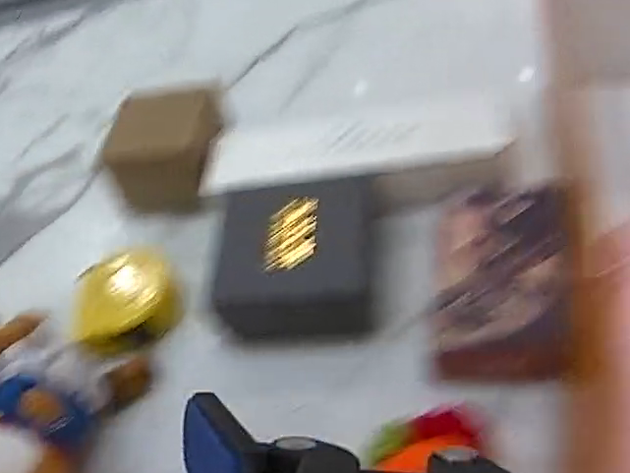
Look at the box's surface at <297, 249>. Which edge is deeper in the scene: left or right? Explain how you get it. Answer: Normal (right, down, forward): [-0.22, -0.67, -0.71]
Result: The left edge
